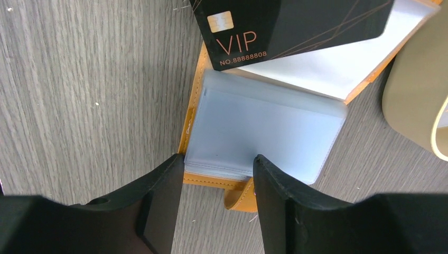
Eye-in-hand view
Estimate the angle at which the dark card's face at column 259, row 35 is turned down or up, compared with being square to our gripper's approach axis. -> 1° down
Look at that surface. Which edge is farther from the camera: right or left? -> Right
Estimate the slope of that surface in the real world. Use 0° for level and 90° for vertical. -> 23°
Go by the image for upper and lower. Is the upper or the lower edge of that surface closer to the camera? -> Upper
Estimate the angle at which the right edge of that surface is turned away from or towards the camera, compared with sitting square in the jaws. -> 6° away
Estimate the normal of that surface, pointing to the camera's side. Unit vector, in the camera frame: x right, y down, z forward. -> x=0.11, y=0.77, z=-0.63
